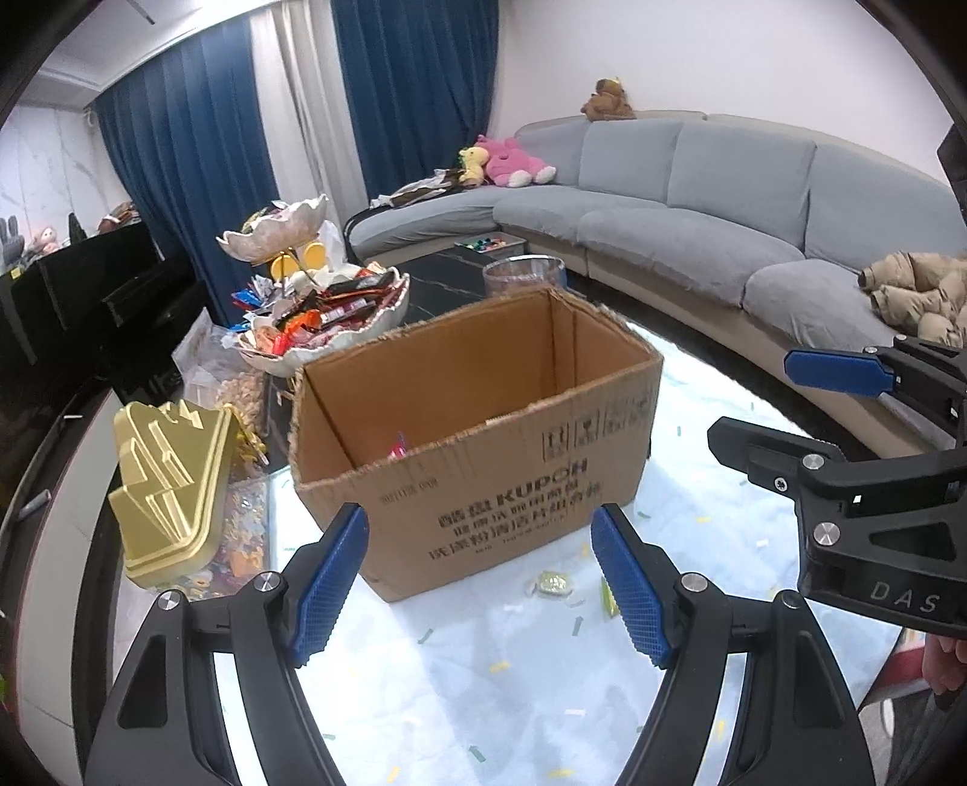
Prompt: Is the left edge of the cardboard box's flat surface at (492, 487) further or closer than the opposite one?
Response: Closer.

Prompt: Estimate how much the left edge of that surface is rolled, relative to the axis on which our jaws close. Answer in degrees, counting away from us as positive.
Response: -19

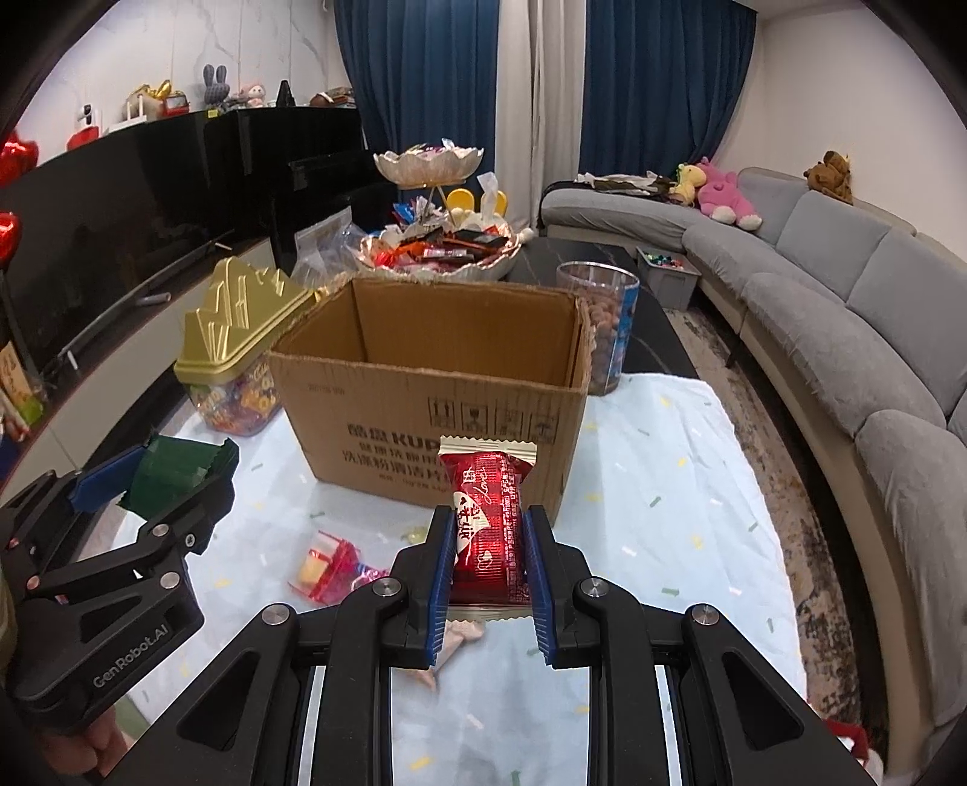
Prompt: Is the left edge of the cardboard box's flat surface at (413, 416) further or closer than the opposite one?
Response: Further.

